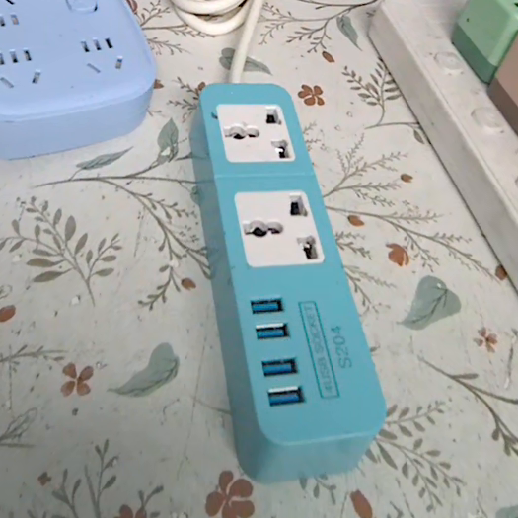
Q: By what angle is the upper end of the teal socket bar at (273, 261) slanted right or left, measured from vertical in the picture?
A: Left by 11 degrees
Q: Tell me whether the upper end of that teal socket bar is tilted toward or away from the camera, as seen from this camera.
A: Away
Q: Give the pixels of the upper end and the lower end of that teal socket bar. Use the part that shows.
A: (237, 79) and (316, 479)
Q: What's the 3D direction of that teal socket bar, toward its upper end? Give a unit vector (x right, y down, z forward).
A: [-0.17, -0.85, 0.49]
